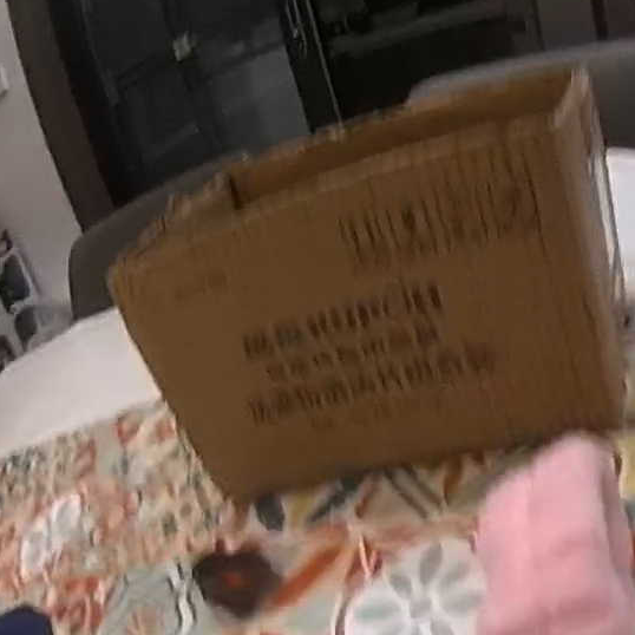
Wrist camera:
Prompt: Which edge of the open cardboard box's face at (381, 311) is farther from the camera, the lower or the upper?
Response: lower

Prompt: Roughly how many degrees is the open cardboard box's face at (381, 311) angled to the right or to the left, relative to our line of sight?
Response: left by 18 deg

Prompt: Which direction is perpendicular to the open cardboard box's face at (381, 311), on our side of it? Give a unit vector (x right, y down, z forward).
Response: (-0.33, 0.50, -0.80)

